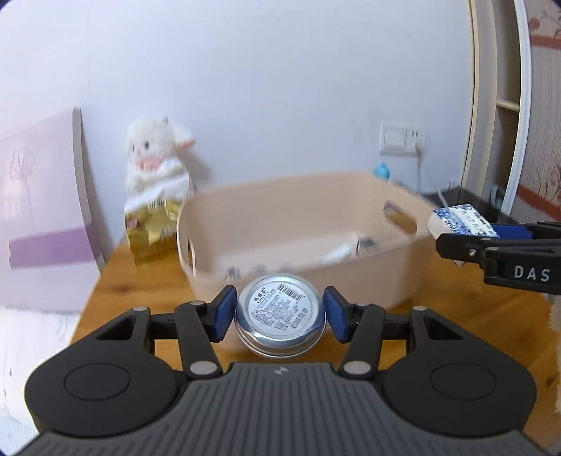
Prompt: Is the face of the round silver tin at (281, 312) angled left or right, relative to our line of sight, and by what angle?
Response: 2 degrees left

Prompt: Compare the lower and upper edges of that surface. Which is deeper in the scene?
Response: upper

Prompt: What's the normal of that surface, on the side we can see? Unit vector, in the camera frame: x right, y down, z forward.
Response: x=-0.03, y=-0.72, z=-0.70

